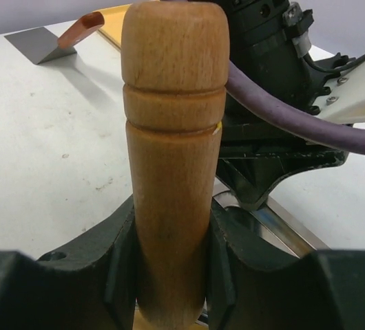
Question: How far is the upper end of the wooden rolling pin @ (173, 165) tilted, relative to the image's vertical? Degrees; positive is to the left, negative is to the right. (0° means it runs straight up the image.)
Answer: -1

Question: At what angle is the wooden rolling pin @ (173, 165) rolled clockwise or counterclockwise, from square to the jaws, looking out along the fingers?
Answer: CW by 1°

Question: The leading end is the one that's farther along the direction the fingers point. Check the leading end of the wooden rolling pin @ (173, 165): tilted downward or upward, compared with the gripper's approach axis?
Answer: up

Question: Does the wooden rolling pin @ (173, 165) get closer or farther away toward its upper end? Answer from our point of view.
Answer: closer

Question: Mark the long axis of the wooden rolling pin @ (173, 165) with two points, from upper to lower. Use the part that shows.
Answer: (176, 2) and (170, 329)

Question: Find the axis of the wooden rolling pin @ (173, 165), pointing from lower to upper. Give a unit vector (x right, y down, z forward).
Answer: [0.03, -0.89, -0.46]

